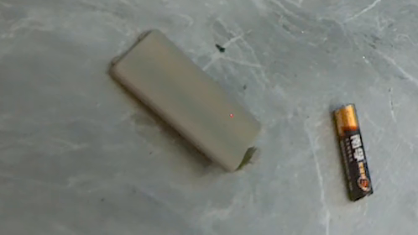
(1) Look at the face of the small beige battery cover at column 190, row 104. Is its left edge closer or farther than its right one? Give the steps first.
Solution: Normal (right, down, forward): x=0.57, y=-0.38, z=-0.73
Result: Closer
